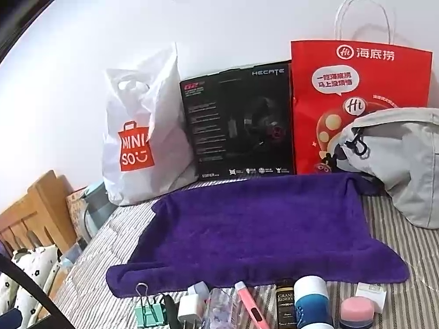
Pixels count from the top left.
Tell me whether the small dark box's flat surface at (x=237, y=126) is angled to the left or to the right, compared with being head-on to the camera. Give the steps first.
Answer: Normal (right, down, forward): [-0.37, 0.40, -0.84]
Result: Left
